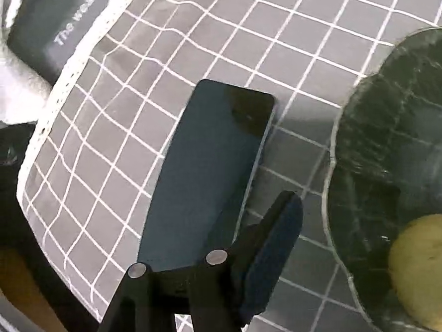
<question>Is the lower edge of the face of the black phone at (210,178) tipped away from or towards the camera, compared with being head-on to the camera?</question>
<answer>towards</answer>
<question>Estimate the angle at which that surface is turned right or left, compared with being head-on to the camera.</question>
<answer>24° left</answer>
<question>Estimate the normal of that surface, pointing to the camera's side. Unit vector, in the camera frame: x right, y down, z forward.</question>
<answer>[-0.36, -0.27, -0.89]</answer>
